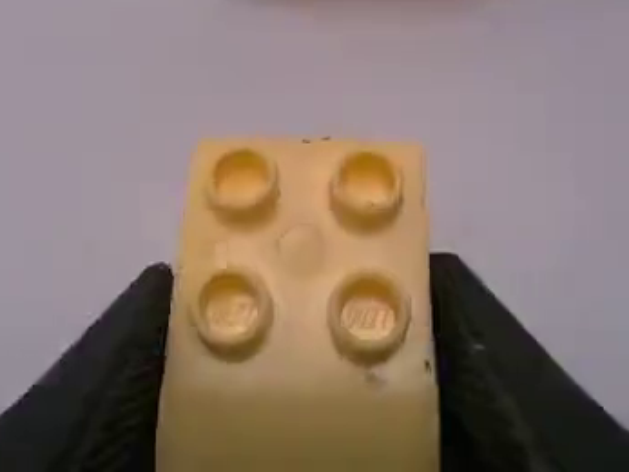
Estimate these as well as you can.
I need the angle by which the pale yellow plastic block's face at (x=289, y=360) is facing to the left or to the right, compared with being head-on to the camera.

2 deg left

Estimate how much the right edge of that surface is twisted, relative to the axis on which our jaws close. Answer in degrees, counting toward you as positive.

1

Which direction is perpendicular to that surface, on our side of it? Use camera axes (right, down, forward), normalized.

[0.00, -0.28, -0.96]

